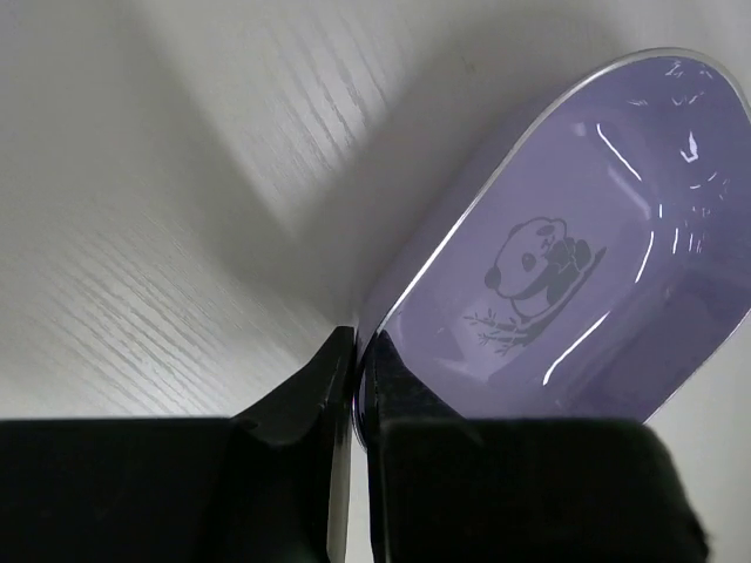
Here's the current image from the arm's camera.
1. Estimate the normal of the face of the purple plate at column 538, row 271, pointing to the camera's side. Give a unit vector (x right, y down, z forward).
(0.30, 0.48, -0.82)
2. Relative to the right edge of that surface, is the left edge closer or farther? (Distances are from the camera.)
Closer.
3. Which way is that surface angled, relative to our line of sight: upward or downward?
Downward.
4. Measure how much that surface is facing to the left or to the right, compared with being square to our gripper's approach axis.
To the right by 19°.
